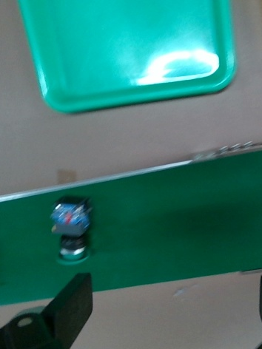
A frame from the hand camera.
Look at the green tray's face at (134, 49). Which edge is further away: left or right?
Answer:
The left edge
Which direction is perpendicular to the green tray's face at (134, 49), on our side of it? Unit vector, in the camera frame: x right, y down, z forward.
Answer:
x=-0.28, y=0.22, z=-0.94
